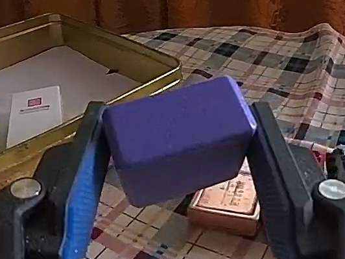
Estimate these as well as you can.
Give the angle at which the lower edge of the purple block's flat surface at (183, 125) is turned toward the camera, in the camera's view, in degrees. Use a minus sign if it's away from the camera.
32

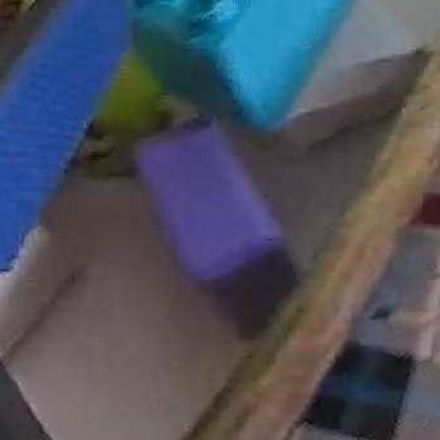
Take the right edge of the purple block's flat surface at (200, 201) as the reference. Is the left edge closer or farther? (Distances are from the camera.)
farther

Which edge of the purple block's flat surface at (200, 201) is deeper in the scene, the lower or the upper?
upper

